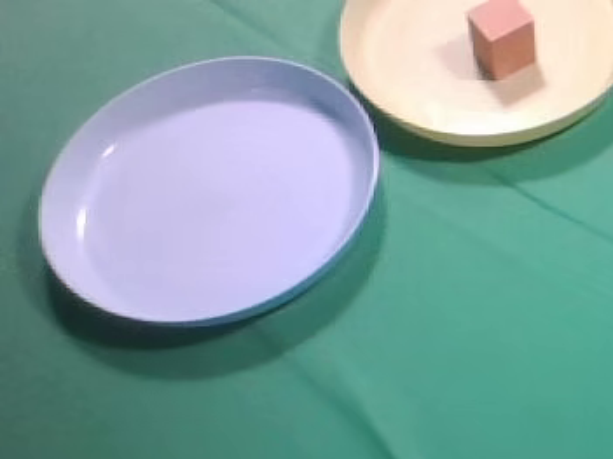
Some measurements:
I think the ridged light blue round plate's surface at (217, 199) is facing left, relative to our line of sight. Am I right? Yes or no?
Yes.
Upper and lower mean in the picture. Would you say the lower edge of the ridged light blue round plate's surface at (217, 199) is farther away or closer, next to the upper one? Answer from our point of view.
Closer.
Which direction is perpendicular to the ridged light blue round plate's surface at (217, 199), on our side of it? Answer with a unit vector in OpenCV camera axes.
[-0.30, -0.58, -0.76]
